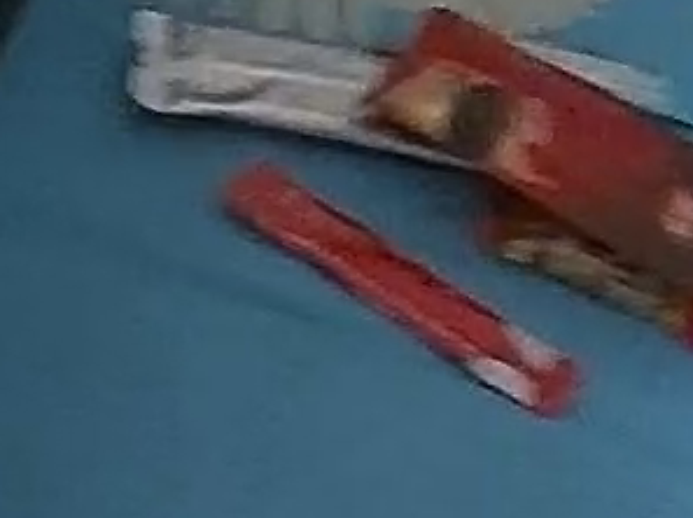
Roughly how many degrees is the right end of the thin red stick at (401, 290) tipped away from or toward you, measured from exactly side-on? 8 degrees toward.
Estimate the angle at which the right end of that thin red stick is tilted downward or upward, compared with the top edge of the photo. 33 degrees down.
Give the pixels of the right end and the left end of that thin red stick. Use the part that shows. (571, 403) and (229, 179)
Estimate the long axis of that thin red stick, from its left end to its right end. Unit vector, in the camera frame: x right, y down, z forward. (0.83, 0.54, -0.17)
